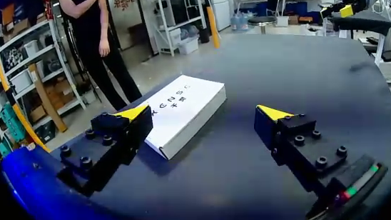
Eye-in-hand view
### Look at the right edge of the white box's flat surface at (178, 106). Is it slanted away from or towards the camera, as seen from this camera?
towards the camera

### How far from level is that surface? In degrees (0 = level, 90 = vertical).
1 degree

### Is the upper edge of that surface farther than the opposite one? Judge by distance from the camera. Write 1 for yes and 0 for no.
1

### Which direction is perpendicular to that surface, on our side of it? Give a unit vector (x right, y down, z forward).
[-0.24, -0.73, -0.63]

